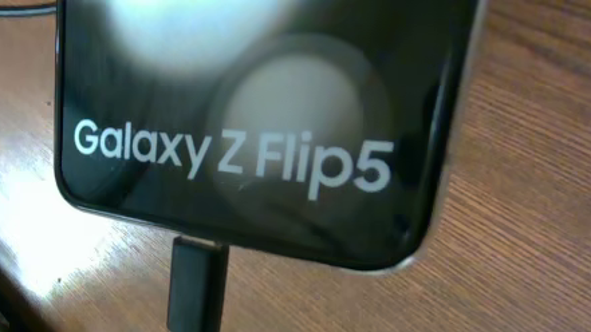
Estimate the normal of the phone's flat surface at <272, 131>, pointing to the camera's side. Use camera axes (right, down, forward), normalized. x=-0.23, y=0.00, z=-0.97
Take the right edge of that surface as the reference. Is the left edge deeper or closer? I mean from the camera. Deeper.
